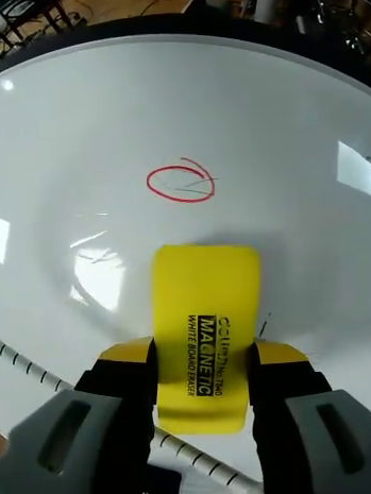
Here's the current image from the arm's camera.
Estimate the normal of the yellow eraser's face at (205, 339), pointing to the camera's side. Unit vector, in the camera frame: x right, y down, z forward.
x=-0.06, y=-0.07, z=-1.00

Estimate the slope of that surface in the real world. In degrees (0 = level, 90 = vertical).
5°

